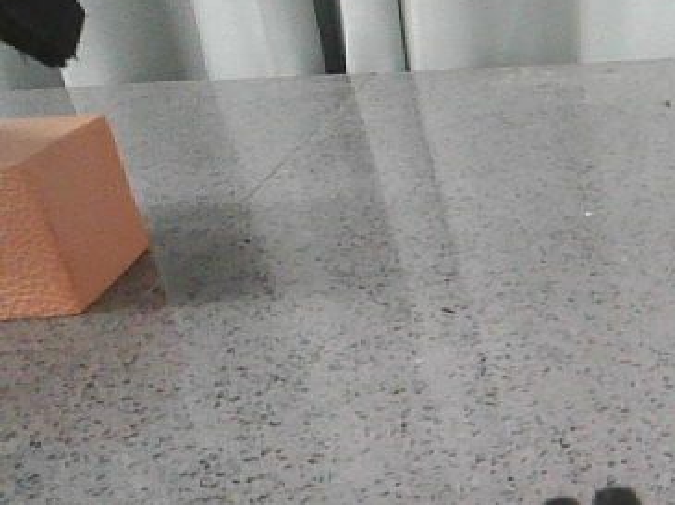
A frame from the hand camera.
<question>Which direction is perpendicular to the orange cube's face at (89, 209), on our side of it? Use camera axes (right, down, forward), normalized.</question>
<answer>x=0.94, y=-0.07, z=-0.34</answer>
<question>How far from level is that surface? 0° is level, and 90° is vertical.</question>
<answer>88 degrees</answer>
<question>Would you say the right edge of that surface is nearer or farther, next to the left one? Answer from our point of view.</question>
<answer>farther</answer>
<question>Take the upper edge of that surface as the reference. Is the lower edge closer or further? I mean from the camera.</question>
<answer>closer</answer>
